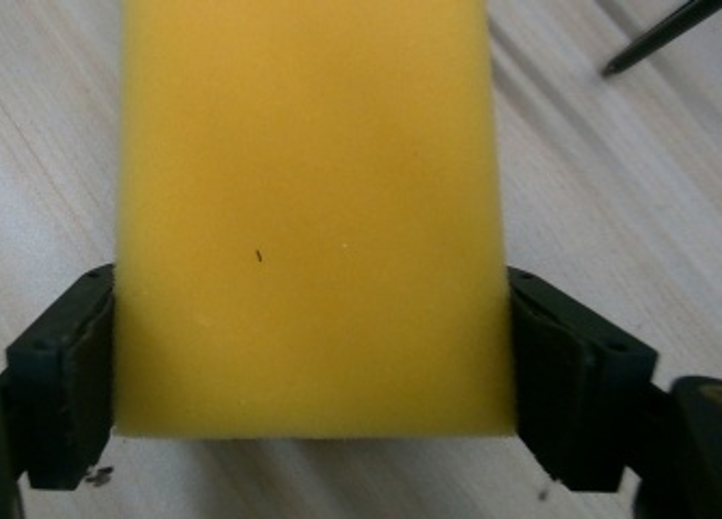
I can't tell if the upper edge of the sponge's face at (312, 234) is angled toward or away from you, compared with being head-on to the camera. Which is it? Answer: away
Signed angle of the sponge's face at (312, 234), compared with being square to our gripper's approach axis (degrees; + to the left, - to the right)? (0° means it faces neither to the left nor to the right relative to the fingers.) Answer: 0
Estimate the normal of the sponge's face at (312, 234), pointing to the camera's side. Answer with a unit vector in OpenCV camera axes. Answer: [0.20, -0.10, -0.97]
